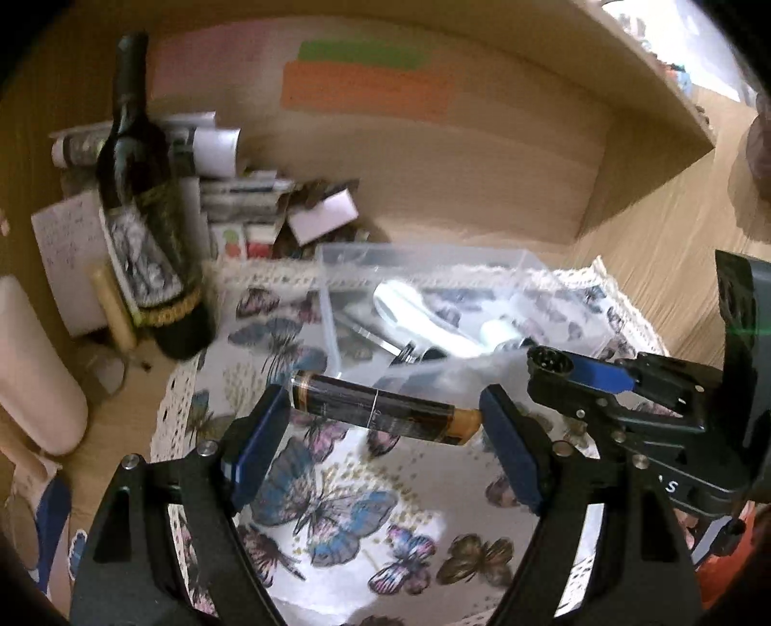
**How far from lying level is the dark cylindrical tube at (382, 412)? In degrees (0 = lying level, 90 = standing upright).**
7 degrees

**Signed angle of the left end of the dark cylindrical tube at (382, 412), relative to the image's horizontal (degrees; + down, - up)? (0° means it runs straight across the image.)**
-14

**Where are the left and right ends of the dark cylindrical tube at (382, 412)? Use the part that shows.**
(288, 384) and (479, 432)

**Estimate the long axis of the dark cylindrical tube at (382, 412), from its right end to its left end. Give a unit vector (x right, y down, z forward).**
(-0.96, -0.28, -0.05)

